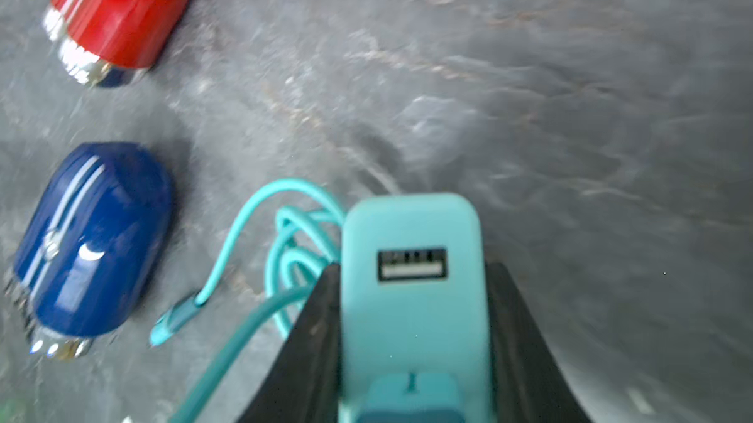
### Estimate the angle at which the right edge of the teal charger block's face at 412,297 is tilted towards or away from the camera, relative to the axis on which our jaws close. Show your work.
Normal (right, down, forward): x=-0.10, y=-0.06, z=-0.99
Line between the fingertips: x=1.00, y=0.02, z=-0.08
Result: Towards the camera by 1°.

